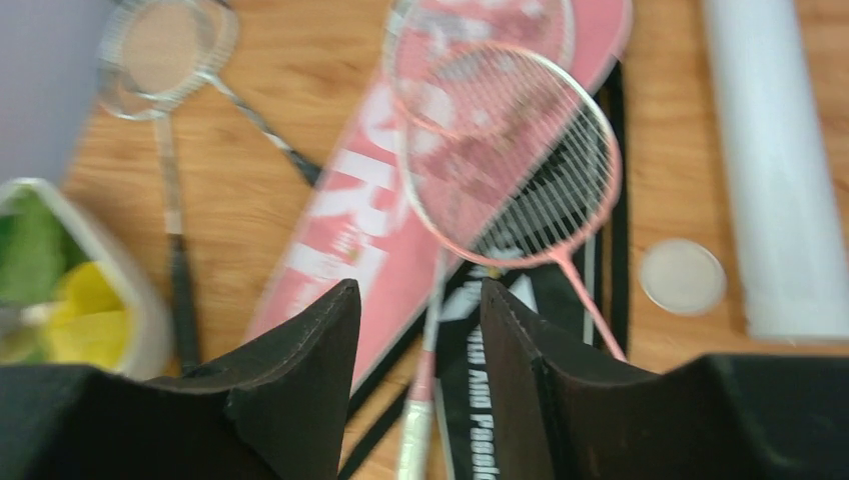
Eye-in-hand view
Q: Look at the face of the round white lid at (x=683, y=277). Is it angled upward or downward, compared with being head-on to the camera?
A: Up.
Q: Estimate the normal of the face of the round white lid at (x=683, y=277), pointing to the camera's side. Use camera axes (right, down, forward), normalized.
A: [-0.27, -0.27, -0.92]
